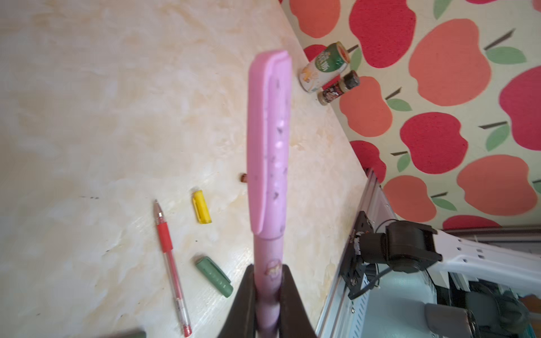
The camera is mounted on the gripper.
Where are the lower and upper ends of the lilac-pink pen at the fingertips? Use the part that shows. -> <268, 335> and <267, 50>
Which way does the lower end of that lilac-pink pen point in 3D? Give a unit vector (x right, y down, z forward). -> (0.00, 0.95, 0.33)
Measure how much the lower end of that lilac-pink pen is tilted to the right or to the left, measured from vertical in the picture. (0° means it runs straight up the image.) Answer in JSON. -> {"direction": "none", "degrees": 0}
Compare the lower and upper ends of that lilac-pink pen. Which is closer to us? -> upper
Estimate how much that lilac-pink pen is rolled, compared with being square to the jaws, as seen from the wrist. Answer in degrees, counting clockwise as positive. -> 0
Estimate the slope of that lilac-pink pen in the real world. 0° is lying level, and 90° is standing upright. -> 29°
